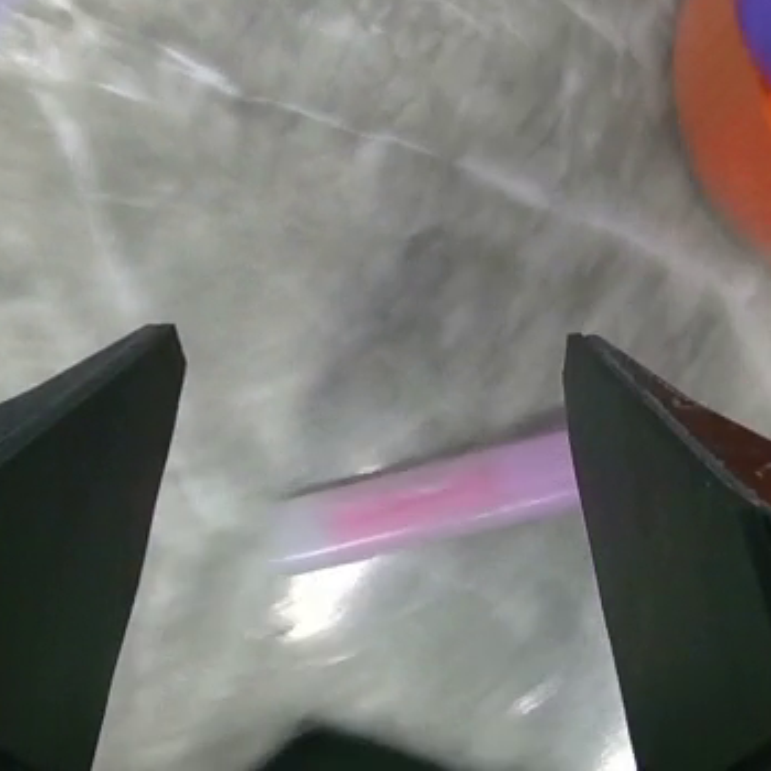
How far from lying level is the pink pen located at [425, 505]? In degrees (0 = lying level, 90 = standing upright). 0 degrees
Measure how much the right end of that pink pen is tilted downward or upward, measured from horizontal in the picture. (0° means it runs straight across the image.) up by 15 degrees
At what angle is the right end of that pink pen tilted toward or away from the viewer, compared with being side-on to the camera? toward by 7 degrees
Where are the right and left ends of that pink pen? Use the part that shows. [575, 465] and [272, 545]
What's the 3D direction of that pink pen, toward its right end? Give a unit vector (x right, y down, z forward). x=0.96, y=-0.26, z=-0.14
